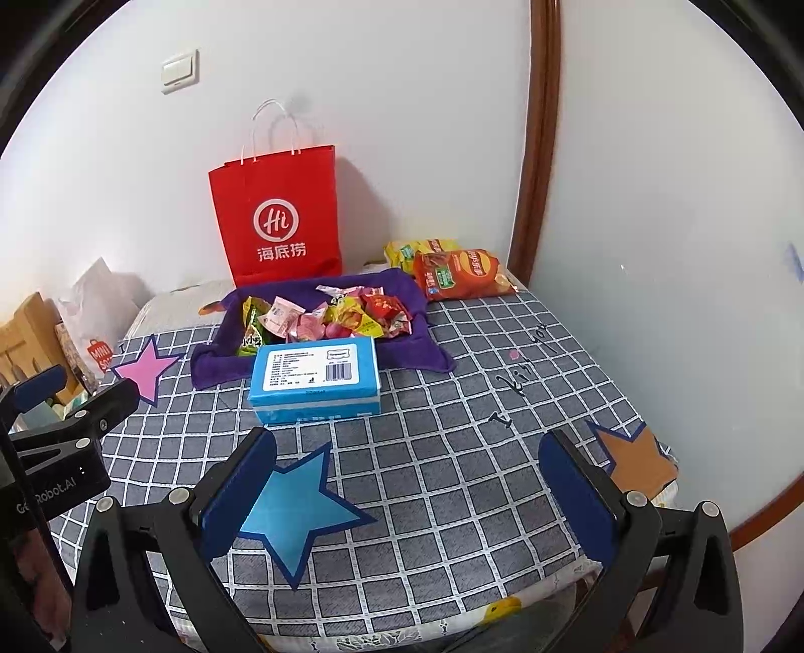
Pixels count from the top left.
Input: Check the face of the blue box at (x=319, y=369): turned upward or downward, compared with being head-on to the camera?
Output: up
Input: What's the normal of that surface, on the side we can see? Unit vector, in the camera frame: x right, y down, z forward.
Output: x=0.03, y=-0.74, z=-0.67
